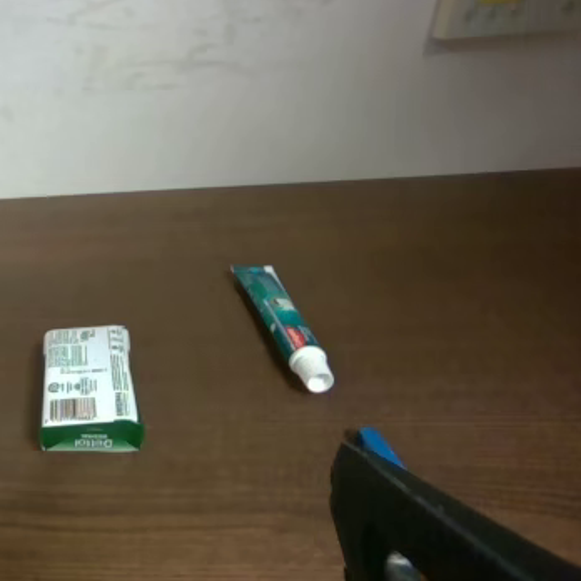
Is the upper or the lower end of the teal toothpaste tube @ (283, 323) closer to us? lower
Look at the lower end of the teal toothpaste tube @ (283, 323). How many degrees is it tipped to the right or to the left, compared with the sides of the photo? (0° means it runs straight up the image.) 32° right
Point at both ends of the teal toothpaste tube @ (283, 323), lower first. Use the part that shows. (325, 390) and (243, 259)
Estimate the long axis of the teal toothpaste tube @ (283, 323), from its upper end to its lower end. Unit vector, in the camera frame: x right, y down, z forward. x=0.33, y=0.51, z=-0.79
